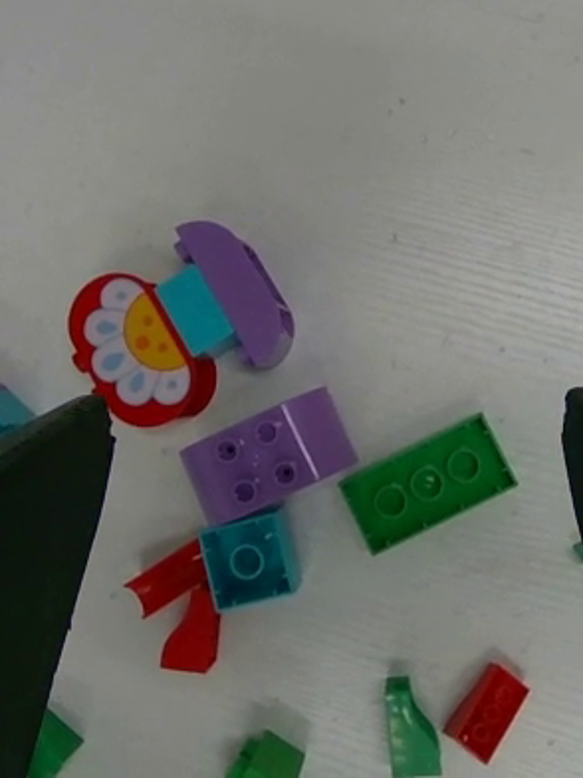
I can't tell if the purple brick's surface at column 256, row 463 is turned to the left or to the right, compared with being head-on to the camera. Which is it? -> left
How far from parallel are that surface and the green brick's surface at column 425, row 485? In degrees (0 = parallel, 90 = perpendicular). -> 6°
